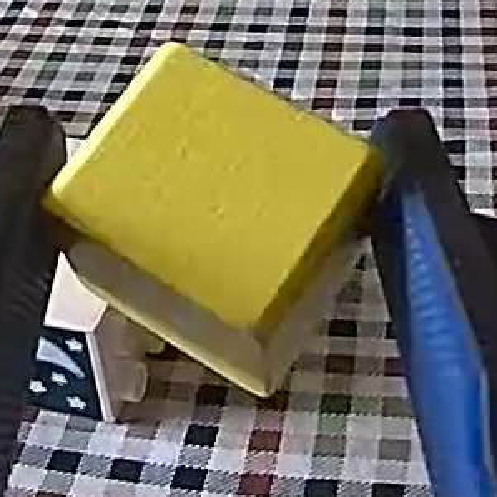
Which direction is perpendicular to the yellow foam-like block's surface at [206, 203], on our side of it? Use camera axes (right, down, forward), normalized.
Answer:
[0.00, -0.31, -0.95]
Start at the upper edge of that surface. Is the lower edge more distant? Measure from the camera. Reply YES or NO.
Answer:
NO
